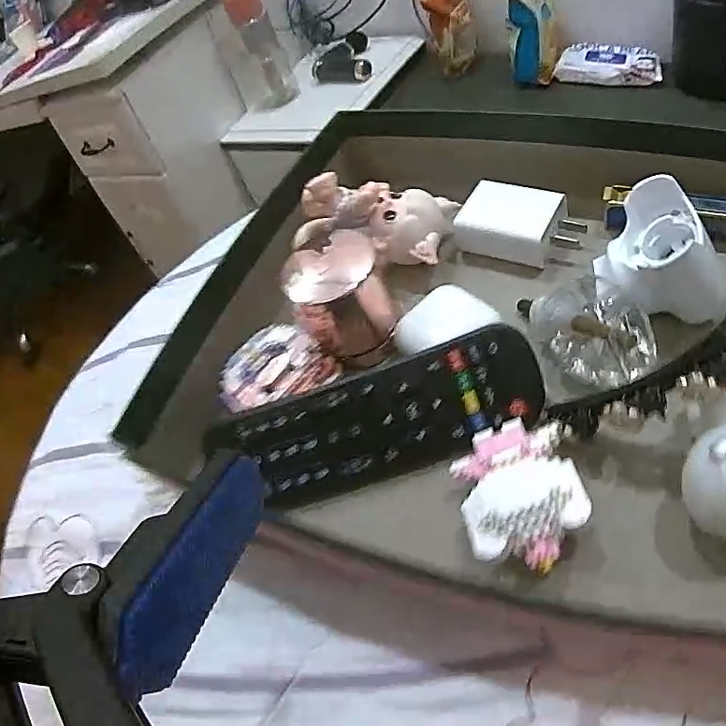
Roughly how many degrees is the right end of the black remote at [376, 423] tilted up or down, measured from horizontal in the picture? up by 20°
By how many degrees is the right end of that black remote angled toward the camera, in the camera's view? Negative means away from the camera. 11
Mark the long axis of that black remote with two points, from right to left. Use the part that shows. [537, 363] and [214, 477]
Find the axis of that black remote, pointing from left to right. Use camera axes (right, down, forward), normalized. x=0.93, y=-0.34, z=-0.16
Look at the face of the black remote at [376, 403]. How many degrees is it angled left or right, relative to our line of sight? left by 7°
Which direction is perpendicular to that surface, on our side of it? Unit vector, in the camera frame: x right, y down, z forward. x=-0.15, y=0.04, z=-0.99
